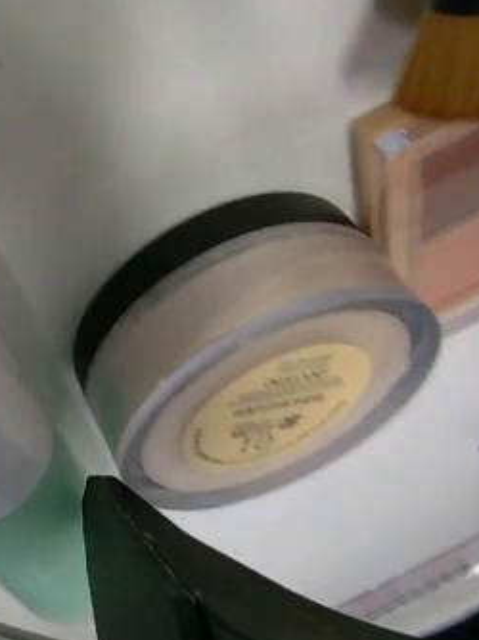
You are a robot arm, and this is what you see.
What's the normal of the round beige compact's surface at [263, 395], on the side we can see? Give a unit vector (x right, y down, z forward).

[0.46, 0.69, -0.56]

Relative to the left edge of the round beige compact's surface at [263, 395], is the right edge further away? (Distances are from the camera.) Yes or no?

Yes

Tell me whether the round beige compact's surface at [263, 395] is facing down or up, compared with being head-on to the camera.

Down

